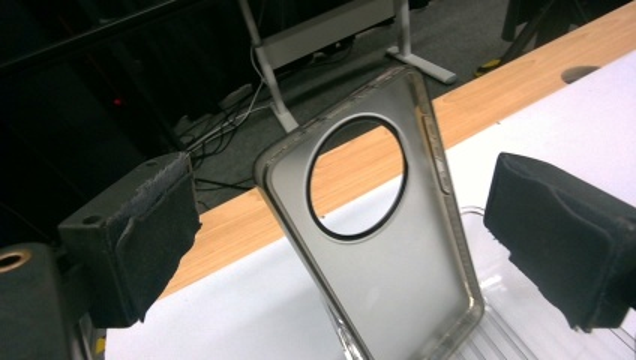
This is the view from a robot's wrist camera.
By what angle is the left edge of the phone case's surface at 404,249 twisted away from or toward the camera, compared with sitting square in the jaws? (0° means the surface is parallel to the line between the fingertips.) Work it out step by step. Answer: Normal (right, down, forward): [0.51, 0.26, -0.82]
Line between the fingertips: [1.00, 0.00, 0.00]
Result: 31° toward
